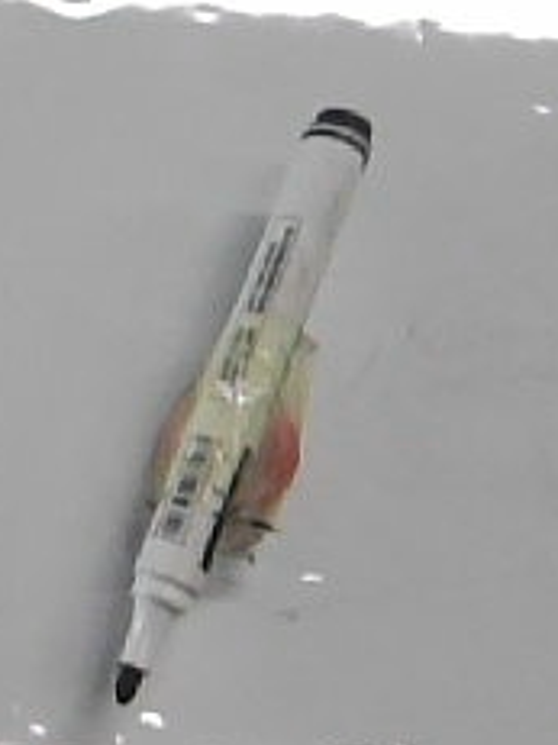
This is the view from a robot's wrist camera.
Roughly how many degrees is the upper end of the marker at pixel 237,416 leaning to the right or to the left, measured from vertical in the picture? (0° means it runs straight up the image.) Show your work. Ends: upper 350,111; lower 130,707
Result: Right by 20 degrees
